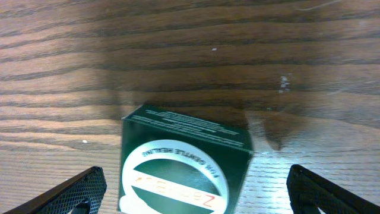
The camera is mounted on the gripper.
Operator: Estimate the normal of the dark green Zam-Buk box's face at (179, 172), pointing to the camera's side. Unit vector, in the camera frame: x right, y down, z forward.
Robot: [-0.19, 0.25, -0.95]
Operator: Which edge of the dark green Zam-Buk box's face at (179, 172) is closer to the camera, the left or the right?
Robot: the right edge
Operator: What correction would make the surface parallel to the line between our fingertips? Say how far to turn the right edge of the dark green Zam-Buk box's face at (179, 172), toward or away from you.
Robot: turn it away from me by 10°
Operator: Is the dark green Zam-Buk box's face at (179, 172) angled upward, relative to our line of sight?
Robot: no
